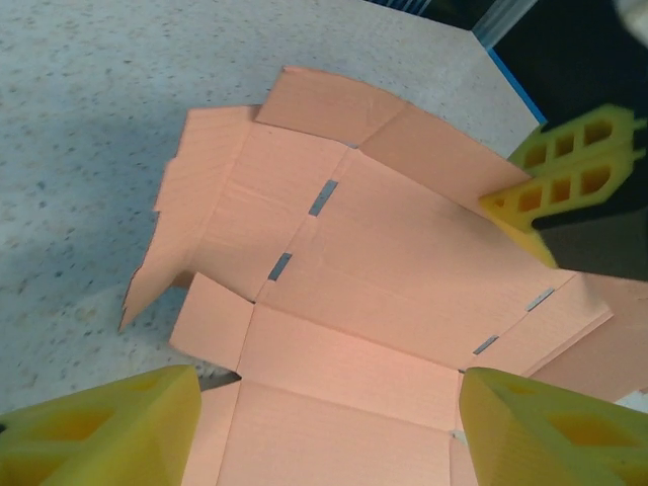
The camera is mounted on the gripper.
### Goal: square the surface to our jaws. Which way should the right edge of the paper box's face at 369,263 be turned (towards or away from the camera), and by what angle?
turn it 5° towards the camera

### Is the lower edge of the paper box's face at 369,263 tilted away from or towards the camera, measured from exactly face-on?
away from the camera

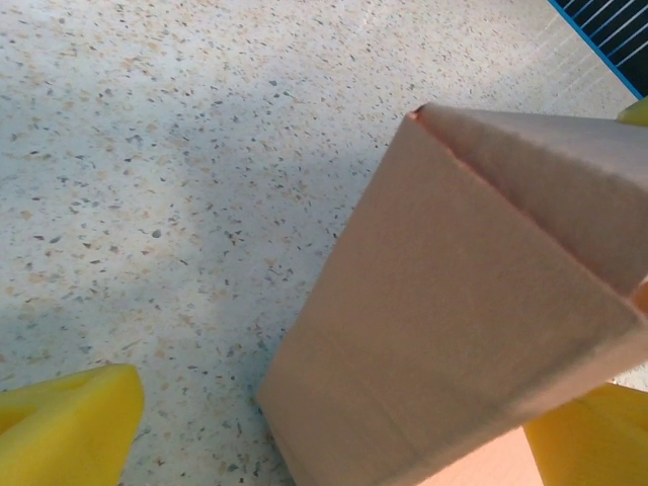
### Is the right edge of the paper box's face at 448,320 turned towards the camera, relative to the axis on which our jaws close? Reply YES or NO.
YES

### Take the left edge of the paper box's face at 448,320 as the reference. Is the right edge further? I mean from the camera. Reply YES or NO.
NO

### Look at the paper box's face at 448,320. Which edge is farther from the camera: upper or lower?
the lower edge

